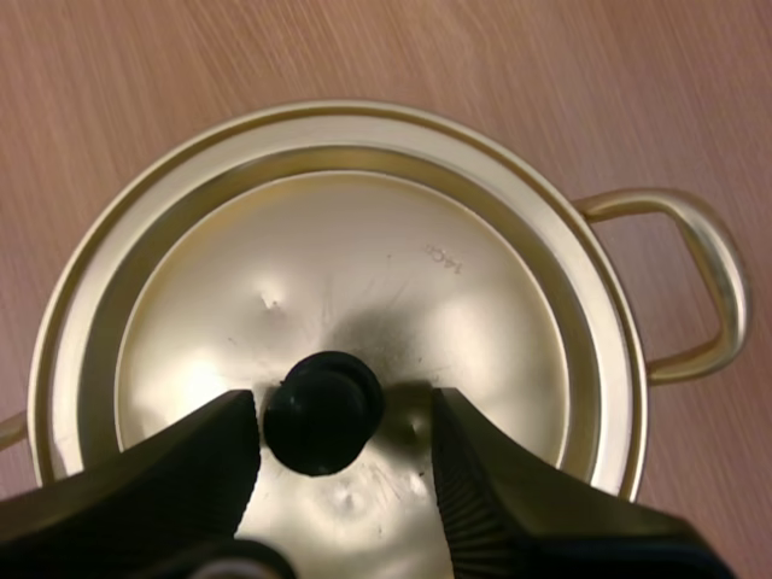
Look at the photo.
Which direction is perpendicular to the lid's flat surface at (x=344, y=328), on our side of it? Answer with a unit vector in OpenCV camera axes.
x=-0.06, y=-0.08, z=-1.00

